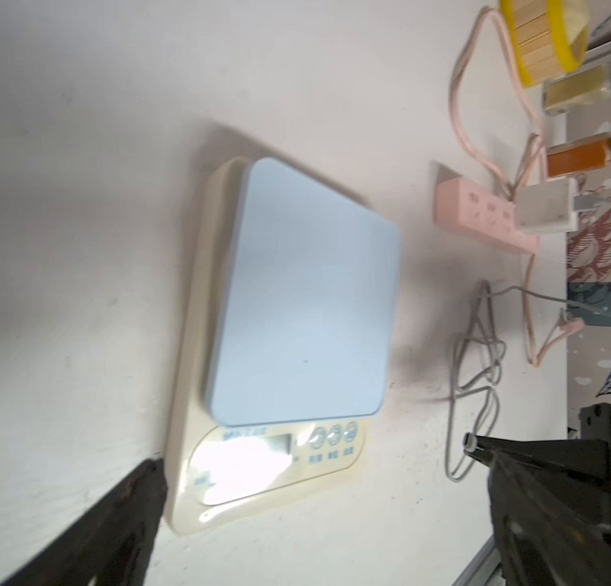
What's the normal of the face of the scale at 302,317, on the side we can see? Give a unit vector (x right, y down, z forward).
[0.62, 0.03, -0.79]

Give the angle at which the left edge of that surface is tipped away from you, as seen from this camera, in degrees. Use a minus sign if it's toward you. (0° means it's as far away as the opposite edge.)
-38

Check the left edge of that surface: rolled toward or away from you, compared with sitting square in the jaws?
Toward

